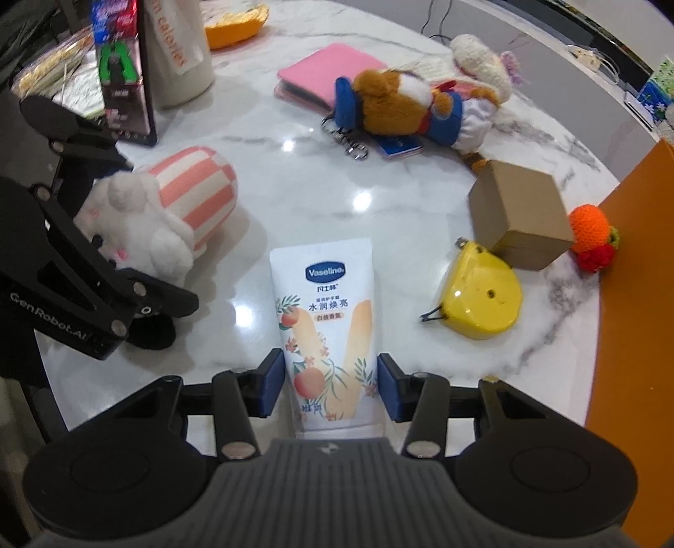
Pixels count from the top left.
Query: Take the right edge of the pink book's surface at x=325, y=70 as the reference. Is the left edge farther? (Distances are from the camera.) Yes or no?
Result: No
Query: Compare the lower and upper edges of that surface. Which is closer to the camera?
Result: The lower edge
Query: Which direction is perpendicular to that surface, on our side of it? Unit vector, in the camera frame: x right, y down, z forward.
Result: [0.13, -0.35, -0.93]
